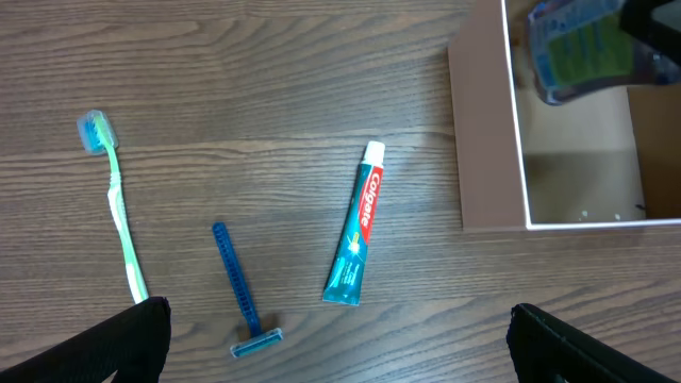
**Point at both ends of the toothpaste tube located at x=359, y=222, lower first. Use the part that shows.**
x=341, y=305 and x=376, y=141

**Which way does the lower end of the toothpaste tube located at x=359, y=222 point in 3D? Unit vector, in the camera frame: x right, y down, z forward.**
x=-0.21, y=0.98, z=-0.04

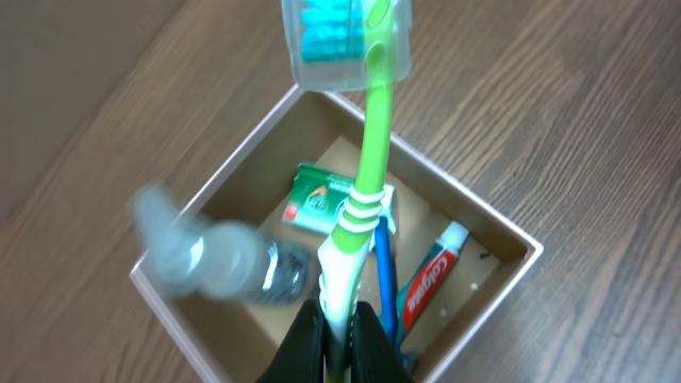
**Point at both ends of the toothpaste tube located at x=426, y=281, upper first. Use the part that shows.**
x=462, y=225 and x=390, y=338

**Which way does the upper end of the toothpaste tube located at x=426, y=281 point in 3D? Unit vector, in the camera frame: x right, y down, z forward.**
x=0.54, y=-0.84, z=0.02

